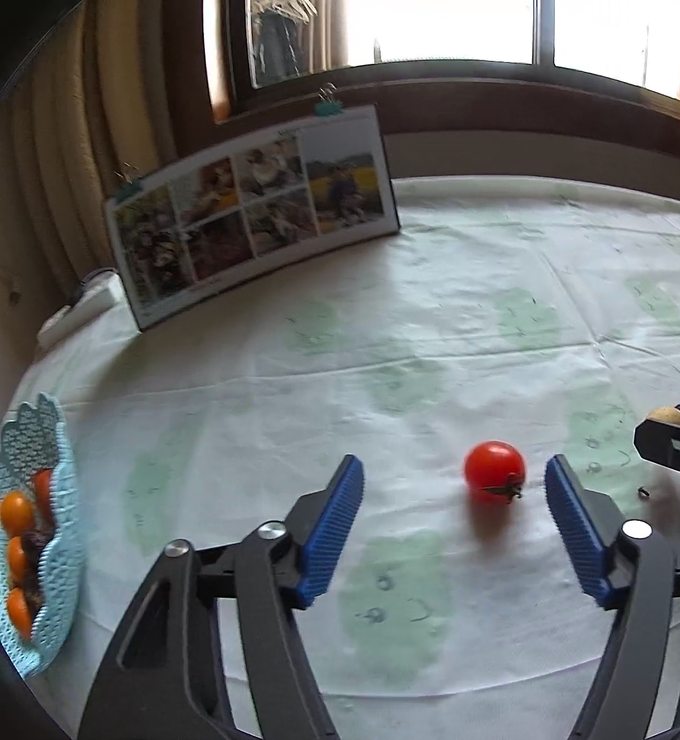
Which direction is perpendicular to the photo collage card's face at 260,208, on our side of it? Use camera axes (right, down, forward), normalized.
[0.18, 0.39, -0.90]
